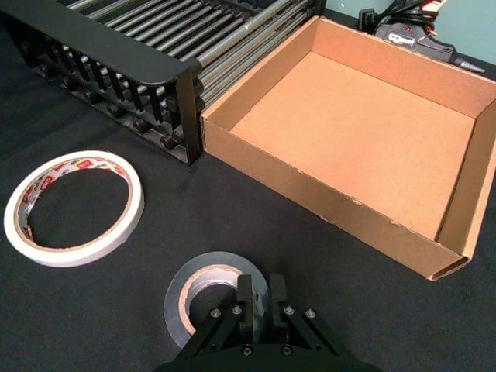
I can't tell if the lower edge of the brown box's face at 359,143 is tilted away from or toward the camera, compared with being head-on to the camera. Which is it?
toward
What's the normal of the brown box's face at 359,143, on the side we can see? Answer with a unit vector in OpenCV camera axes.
[0.05, -0.57, -0.82]
